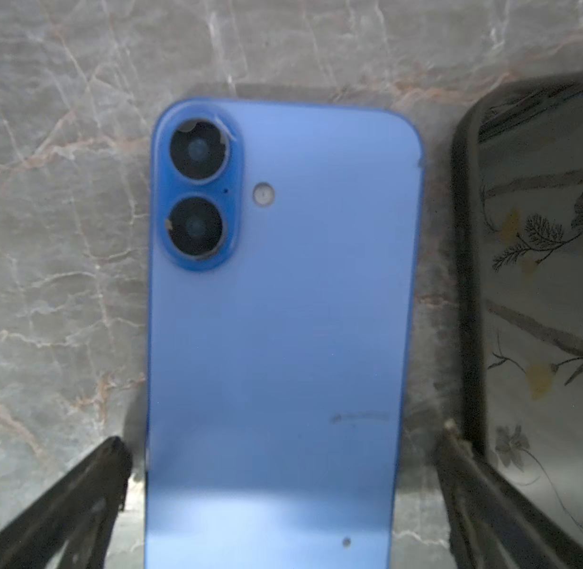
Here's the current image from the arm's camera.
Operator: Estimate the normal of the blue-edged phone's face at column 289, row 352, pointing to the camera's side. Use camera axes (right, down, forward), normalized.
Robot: x=0.06, y=0.13, z=-0.99
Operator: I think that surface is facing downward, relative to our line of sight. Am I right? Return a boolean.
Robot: true
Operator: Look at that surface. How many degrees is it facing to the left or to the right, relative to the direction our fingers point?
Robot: 1 degree right
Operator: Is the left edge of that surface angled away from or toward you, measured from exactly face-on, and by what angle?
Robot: 3 degrees toward
